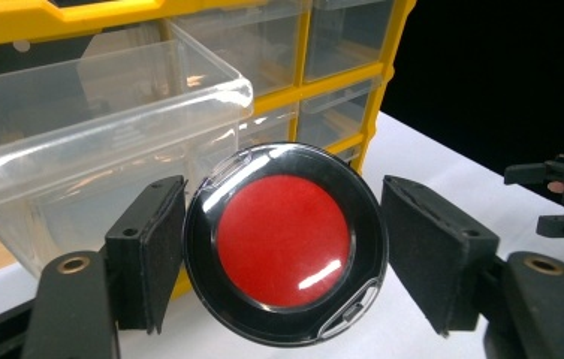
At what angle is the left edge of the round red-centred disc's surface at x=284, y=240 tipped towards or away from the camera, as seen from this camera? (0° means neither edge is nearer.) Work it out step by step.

Normal (right, down, forward): (0.10, -0.31, -0.95)
Result: towards by 7 deg

